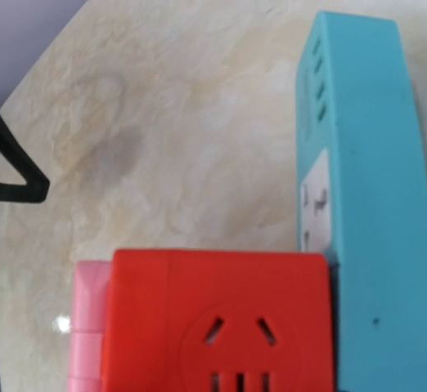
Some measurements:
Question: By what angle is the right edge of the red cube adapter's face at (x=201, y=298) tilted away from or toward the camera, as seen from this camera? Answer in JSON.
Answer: {"direction": "away", "degrees": 2}

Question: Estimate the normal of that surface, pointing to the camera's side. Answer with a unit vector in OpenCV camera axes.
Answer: x=0.07, y=-0.33, z=-0.94

